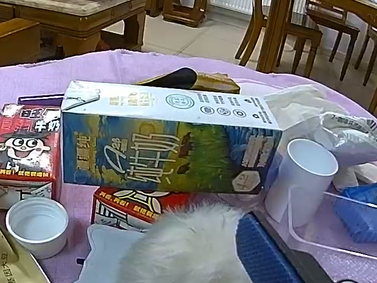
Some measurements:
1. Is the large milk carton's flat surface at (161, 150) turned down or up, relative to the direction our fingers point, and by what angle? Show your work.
Normal (right, down, forward): x=0.12, y=0.47, z=-0.87
Fingers: x=-0.26, y=-0.32, z=0.91
Result: Down by 10 degrees
